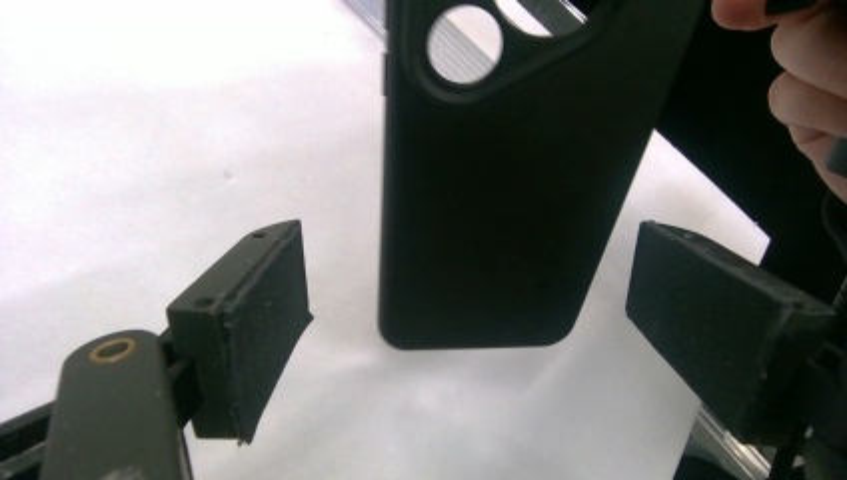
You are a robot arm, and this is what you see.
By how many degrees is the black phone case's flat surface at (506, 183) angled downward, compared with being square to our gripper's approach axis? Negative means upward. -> 17
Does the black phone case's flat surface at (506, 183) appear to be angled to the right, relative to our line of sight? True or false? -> true
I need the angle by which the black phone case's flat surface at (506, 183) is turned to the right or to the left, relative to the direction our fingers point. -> right by 5°
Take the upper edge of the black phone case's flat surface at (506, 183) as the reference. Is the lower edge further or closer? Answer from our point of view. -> further
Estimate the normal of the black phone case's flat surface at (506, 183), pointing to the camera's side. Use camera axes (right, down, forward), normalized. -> x=0.09, y=0.58, z=-0.81
